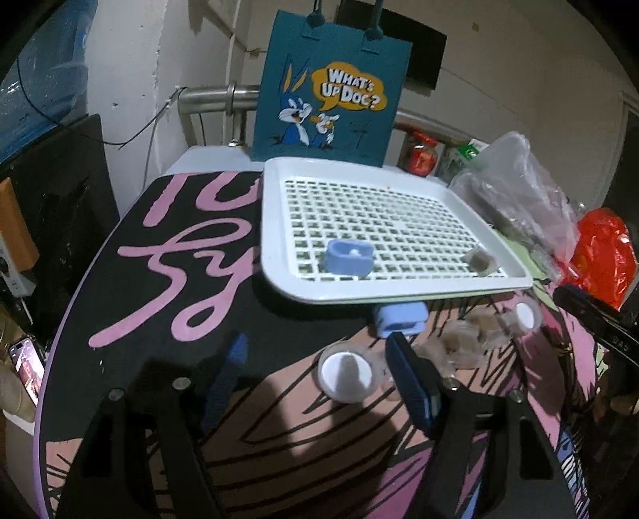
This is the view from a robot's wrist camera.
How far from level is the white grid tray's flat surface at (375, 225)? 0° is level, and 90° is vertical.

0 deg

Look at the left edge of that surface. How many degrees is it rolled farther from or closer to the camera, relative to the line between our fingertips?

9 deg closer

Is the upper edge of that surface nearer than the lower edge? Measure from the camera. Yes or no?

no

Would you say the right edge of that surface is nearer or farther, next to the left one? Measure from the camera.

farther

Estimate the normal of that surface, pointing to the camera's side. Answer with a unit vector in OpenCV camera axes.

(0.18, -0.75, -0.64)

